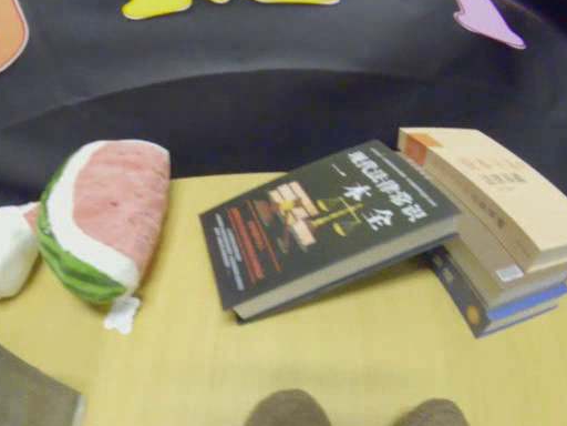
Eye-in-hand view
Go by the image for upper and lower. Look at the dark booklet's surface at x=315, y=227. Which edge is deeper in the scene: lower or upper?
The upper edge

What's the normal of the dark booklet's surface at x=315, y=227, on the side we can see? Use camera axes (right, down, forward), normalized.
[-0.32, -0.66, -0.68]

